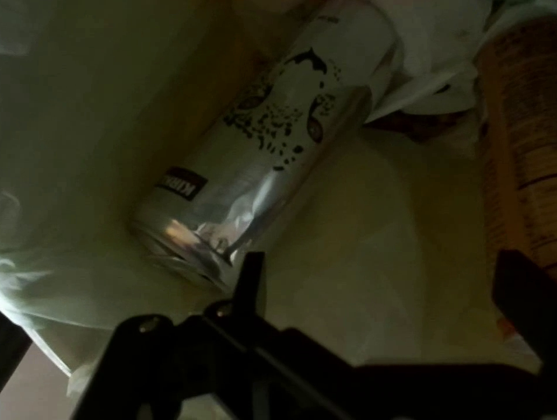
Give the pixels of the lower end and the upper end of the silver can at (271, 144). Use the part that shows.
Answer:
(163, 266) and (384, 17)
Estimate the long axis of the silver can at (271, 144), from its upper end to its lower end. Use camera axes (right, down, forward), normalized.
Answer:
(-0.61, 0.74, -0.30)
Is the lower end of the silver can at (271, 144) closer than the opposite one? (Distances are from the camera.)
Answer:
yep
